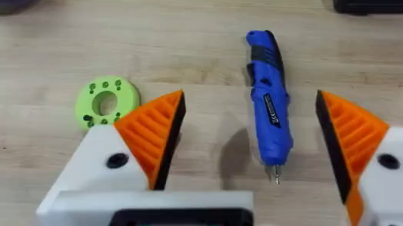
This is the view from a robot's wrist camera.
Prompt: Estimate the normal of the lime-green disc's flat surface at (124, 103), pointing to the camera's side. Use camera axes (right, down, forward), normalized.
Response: x=-0.18, y=-0.22, z=-0.96

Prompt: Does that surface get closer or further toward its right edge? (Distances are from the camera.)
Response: closer

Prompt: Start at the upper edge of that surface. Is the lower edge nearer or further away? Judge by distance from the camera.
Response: nearer

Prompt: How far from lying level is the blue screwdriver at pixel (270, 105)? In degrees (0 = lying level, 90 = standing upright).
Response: 2°

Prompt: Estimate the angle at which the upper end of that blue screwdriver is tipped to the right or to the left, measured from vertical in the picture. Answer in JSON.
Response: {"direction": "left", "degrees": 6}

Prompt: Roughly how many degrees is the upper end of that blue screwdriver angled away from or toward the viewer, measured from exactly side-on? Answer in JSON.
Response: {"direction": "away", "degrees": 17}

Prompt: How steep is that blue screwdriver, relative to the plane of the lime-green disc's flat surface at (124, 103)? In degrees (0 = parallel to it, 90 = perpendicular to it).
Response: 2°

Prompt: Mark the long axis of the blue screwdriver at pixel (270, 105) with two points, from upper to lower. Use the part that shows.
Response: (263, 29) and (278, 184)

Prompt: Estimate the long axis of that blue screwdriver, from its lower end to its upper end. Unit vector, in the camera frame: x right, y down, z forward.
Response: x=-0.02, y=-0.97, z=0.26

